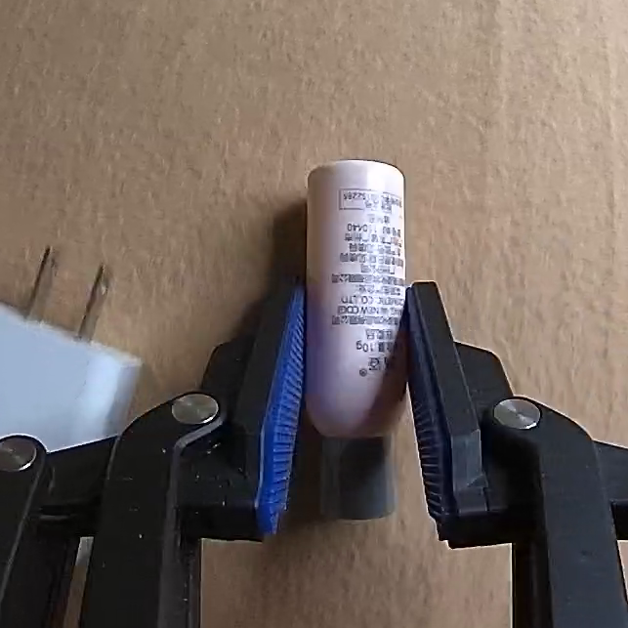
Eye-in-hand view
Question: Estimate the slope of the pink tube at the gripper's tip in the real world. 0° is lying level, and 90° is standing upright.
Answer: 1°.

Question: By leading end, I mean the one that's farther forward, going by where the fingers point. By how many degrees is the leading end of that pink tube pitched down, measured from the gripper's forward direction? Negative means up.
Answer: -54

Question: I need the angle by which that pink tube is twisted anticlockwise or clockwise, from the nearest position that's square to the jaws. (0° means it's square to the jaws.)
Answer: 0°.

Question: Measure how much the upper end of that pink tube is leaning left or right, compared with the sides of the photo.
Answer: 0°.

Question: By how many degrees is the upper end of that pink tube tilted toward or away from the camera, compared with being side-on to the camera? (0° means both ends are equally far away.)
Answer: Away by 6°.

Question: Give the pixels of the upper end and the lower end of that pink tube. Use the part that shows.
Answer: (354, 160) and (354, 438)

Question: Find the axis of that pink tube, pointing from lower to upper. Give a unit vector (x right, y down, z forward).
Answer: (0.01, -1.00, 0.07)

